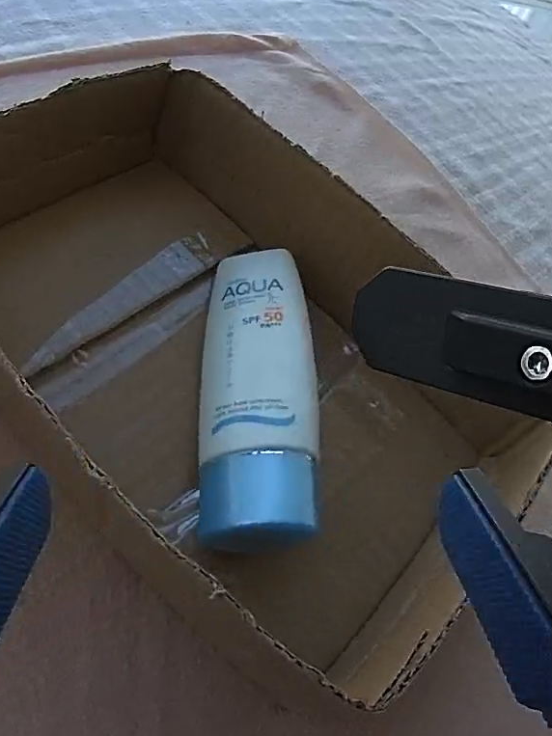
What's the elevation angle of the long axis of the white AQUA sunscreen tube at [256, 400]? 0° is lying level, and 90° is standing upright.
6°
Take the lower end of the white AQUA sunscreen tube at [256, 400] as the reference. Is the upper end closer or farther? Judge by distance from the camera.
farther
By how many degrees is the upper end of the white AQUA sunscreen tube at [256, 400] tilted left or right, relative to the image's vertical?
0°
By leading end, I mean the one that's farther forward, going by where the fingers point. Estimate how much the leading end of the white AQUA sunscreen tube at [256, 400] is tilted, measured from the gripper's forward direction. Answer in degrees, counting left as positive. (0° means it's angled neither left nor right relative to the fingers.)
-1
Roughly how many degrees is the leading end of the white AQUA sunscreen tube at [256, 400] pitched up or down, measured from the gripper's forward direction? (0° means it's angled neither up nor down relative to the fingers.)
up by 30°
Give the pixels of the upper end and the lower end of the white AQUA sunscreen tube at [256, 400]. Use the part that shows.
[255, 249] and [257, 551]
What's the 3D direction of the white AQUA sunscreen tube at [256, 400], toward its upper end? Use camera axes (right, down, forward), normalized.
x=-0.03, y=-0.78, z=0.63
